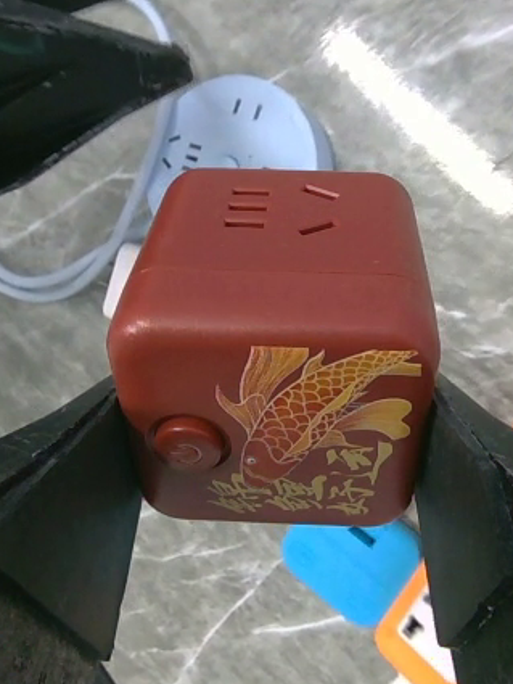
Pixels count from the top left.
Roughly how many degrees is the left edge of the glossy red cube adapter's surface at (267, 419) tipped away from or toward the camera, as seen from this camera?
7 degrees away
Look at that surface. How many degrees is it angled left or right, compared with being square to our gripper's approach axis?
2 degrees left
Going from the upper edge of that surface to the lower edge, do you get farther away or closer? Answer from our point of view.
farther away
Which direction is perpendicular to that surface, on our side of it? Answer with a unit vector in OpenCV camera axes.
[-0.10, 0.66, -0.75]
